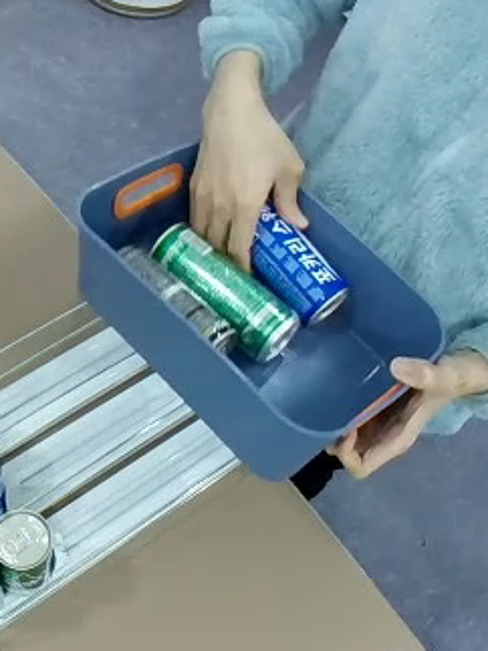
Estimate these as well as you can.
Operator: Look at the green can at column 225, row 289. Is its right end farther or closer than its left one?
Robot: Closer
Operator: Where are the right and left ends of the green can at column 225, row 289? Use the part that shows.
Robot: column 287, row 345 and column 162, row 234
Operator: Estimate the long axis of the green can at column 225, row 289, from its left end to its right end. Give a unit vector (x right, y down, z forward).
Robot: (0.72, 0.66, -0.20)
